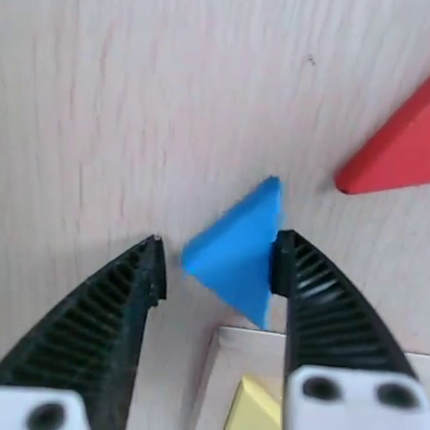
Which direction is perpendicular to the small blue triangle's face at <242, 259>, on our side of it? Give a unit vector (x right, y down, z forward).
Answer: x=0.10, y=0.47, z=-0.88
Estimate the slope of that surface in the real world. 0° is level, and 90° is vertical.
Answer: 4 deg.
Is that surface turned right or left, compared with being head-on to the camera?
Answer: Right.
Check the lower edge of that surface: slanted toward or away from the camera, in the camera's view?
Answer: Away.
